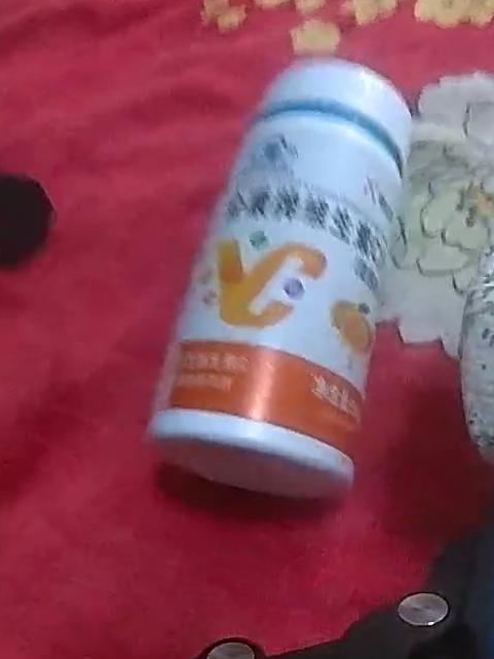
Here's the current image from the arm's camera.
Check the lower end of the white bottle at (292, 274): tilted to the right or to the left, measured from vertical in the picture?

Left.

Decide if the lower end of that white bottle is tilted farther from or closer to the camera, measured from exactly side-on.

Closer.

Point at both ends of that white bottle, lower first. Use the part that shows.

(250, 489) and (356, 65)

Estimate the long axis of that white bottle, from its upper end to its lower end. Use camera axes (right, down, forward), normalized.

x=-0.23, y=0.90, z=-0.38

